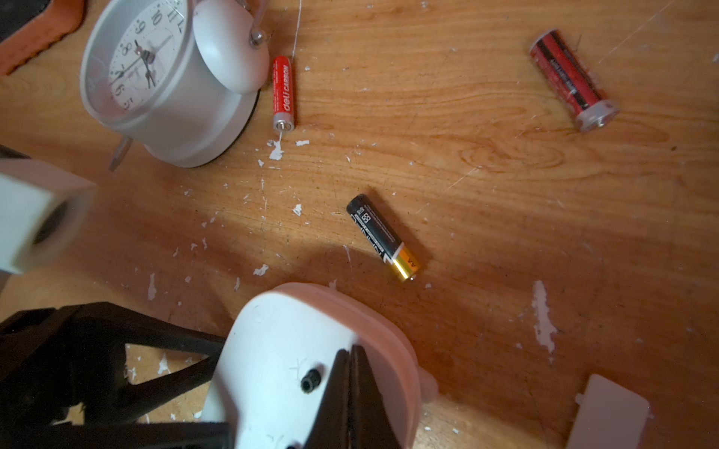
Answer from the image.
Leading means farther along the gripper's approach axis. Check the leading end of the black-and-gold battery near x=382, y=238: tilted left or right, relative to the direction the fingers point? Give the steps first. Ends: upper x=351, y=201; lower x=415, y=277
Axis, lower to upper (right, down, forward): (-0.63, -0.72, 0.30)
Fingers: (-0.02, -0.46, 0.89)
Result: left
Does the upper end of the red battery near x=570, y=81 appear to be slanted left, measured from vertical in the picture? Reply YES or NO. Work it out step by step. Ends: upper x=538, y=38; lower x=603, y=125
Result: YES
